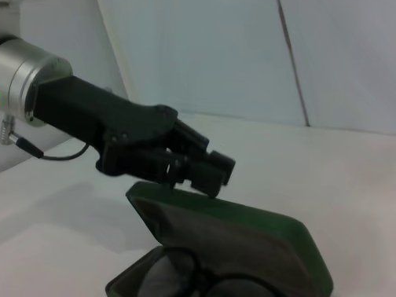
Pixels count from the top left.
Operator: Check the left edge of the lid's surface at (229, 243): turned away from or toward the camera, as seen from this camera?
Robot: away
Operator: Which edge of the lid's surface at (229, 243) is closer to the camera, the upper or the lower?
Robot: upper
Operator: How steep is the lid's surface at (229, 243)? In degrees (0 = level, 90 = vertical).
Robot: 76 degrees
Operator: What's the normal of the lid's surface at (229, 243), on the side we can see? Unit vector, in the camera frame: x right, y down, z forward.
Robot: (-0.58, 0.63, -0.52)
